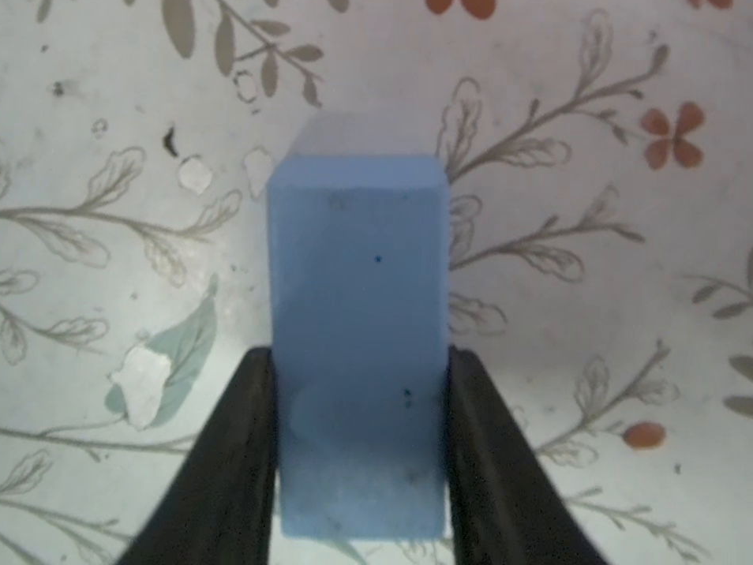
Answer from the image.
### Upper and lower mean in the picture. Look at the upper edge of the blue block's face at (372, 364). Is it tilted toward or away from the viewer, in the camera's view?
toward

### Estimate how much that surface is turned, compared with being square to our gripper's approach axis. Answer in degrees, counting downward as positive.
-21

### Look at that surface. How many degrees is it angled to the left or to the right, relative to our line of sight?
0 degrees

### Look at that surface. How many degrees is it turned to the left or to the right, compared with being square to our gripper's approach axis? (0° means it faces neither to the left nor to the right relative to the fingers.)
left by 2 degrees

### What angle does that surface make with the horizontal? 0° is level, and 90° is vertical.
4 degrees

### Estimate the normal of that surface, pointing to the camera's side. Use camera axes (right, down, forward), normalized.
[0.01, 0.43, -0.90]

